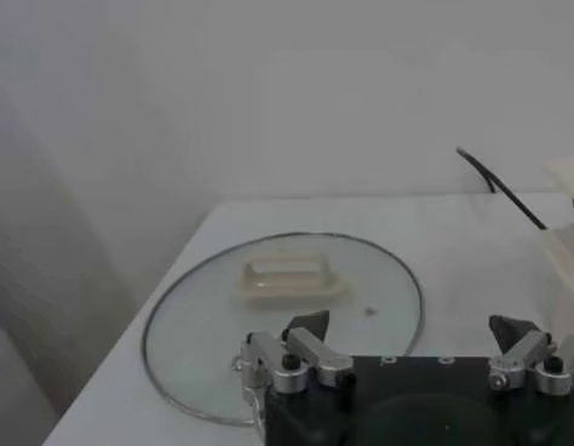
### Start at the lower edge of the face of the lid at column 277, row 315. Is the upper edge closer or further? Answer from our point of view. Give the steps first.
Normal (right, down, forward): [-0.11, -0.86, -0.50]
Result: Further.

